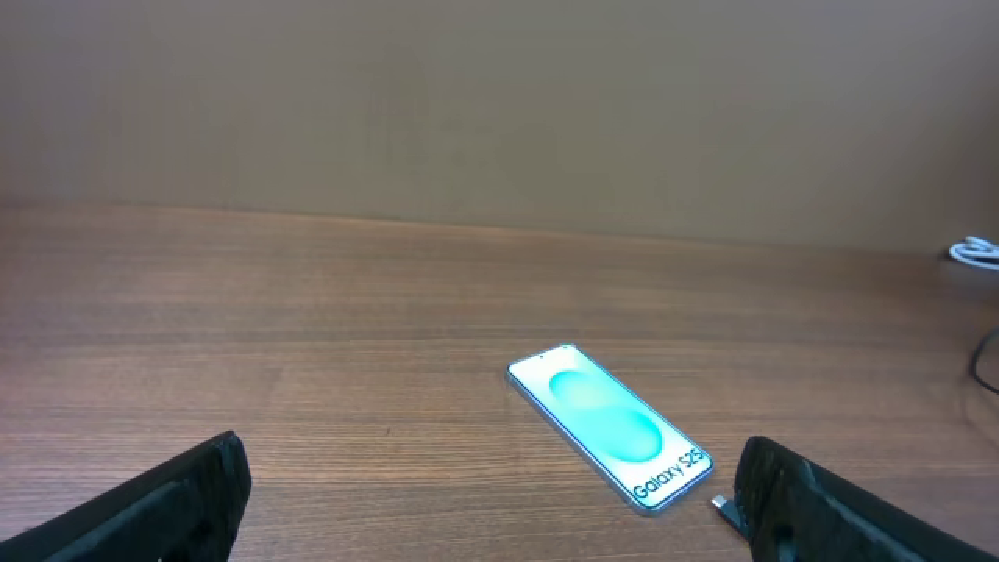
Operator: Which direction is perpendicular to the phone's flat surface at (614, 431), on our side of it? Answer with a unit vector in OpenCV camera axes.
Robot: (0.10, -0.86, -0.50)
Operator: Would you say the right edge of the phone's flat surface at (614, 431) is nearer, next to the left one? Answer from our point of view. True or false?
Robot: False.
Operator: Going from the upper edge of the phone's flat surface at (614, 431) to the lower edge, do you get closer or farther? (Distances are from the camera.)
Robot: Closer.
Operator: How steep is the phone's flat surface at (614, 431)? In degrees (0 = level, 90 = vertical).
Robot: 2 degrees.
